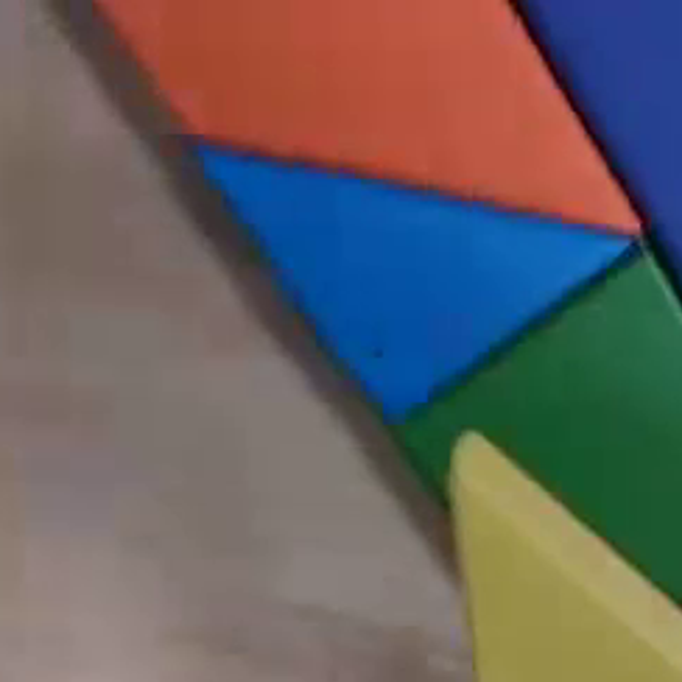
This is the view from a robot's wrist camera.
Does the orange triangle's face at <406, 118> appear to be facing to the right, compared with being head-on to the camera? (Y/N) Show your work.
Normal (right, down, forward): [-0.20, 0.05, -0.98]
Result: N

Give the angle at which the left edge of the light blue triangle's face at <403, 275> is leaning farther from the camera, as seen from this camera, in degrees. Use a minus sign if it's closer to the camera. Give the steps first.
Normal (right, down, forward): [-0.23, 0.03, -0.97]
Result: 10

